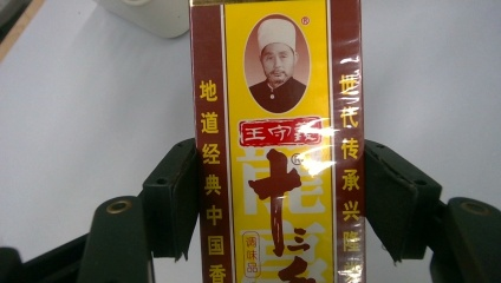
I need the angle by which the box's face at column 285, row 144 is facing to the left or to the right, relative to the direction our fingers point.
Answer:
2° to the left
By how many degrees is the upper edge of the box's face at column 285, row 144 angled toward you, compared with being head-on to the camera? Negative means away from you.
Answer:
3
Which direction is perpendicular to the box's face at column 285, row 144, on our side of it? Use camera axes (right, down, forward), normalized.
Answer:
(-0.03, 0.04, -1.00)
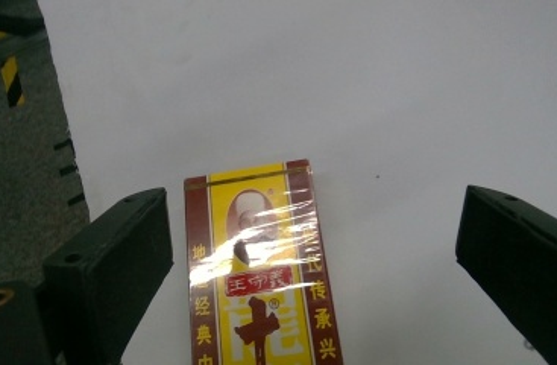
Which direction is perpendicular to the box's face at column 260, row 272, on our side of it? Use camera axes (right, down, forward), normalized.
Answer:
(-0.10, -0.35, -0.93)
